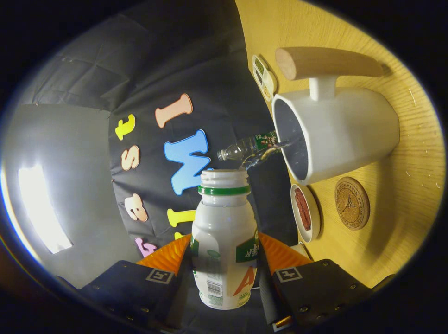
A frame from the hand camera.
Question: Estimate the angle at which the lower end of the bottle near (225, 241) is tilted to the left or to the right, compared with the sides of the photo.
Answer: 0 deg.

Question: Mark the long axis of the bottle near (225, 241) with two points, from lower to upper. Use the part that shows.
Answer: (225, 309) and (224, 169)

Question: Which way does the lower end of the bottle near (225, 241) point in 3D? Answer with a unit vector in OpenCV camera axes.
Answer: [0.00, 0.99, -0.15]

